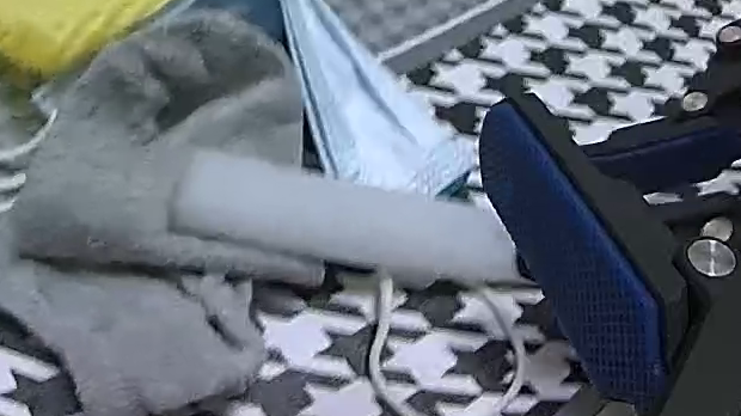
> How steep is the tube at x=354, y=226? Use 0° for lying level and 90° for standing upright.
8°.
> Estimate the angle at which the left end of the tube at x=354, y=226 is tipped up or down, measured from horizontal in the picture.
Up by 12°.
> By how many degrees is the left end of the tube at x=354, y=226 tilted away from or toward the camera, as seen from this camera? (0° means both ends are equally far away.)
Toward the camera by 18°.
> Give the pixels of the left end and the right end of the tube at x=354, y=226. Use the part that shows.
x=178, y=182 and x=530, y=258
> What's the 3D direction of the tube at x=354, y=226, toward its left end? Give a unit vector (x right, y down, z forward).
x=-0.93, y=-0.23, z=-0.30
